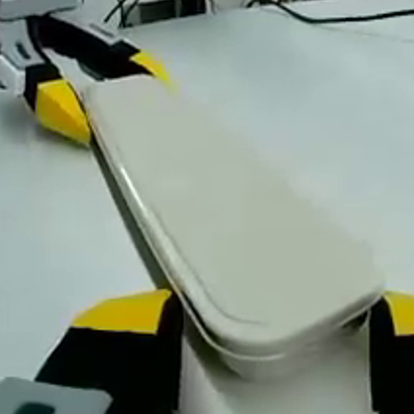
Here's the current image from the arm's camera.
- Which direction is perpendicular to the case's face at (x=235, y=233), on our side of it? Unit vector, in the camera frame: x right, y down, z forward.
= x=-0.11, y=-0.82, z=-0.56
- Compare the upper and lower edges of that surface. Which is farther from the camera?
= upper
